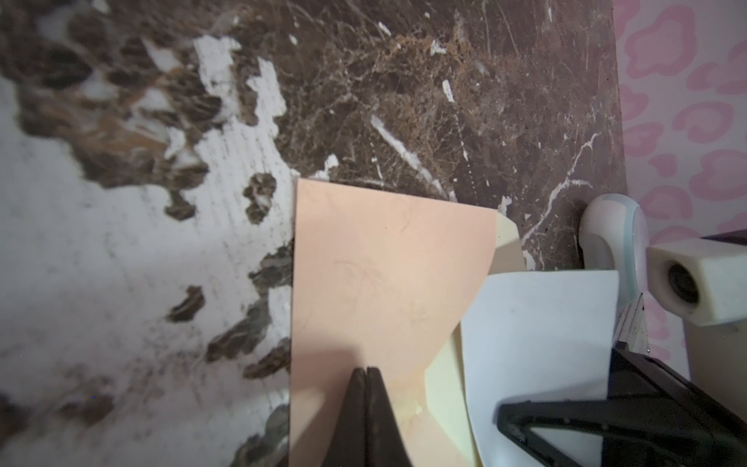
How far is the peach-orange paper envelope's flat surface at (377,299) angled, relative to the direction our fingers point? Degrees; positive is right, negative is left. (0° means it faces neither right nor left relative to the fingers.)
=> 38
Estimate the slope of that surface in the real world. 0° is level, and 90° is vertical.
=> 2 degrees
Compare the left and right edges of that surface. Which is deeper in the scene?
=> Right
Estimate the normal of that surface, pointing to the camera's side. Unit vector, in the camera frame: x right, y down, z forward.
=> (0.60, -0.03, -0.80)
